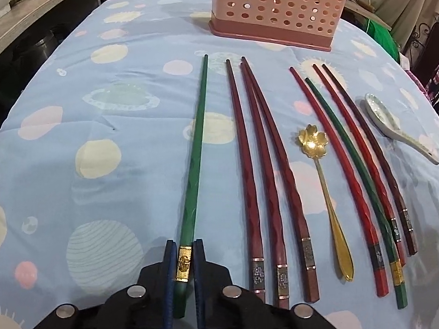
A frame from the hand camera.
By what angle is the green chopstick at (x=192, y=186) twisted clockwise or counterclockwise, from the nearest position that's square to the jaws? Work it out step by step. Ends: upper (x=206, y=54); lower (x=176, y=318)
Axis, lower to upper (right, down, forward): (0.04, -0.82, 0.57)
Fingers: (-0.16, -0.18, 0.97)
Result: clockwise by 9 degrees
